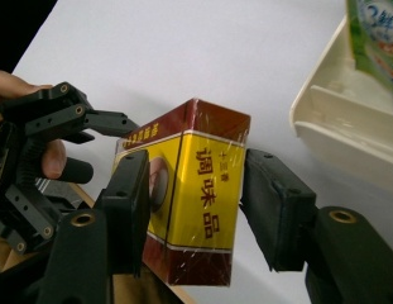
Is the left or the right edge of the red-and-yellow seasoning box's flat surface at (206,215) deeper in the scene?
right
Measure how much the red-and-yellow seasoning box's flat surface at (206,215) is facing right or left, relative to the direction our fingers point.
15 degrees right
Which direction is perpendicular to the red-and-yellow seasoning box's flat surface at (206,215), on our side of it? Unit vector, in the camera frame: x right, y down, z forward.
(0.32, -0.06, -0.95)
